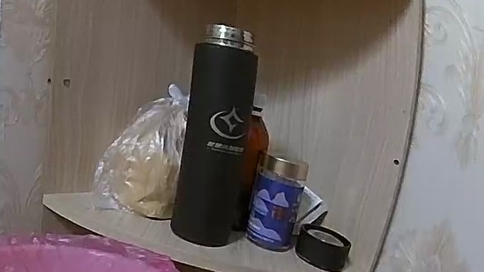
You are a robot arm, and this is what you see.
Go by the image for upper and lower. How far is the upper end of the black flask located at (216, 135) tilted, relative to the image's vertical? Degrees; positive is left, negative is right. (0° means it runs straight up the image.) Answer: -8
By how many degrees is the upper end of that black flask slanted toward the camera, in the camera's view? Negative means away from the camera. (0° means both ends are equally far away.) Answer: 7
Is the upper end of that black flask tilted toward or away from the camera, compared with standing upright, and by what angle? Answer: toward the camera by 2°
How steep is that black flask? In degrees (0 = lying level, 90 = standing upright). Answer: 87°
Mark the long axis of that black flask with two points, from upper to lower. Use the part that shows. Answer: (227, 26) and (197, 244)
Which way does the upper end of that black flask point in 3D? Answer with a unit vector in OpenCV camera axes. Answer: (0.19, -0.98, -0.11)
